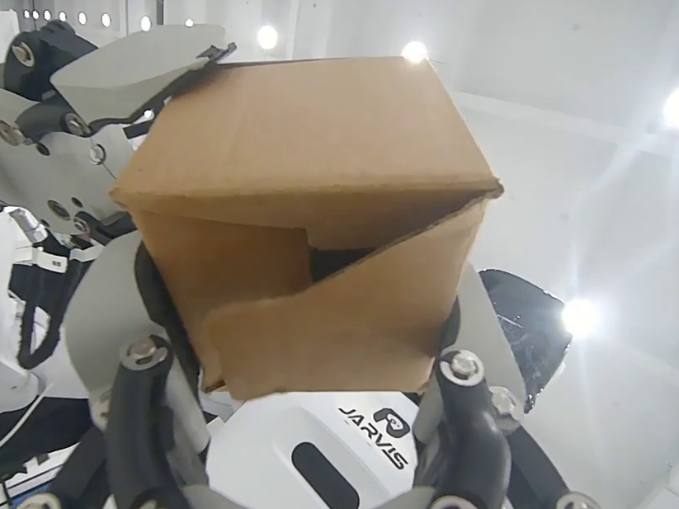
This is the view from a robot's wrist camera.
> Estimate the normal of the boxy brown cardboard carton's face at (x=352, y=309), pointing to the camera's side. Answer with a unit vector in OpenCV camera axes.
x=0.08, y=0.60, z=-0.80
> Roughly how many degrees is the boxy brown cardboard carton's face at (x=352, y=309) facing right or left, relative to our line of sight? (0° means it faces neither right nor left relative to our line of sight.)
Right by 8 deg
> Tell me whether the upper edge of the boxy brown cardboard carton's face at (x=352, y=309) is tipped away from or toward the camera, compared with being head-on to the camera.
Toward
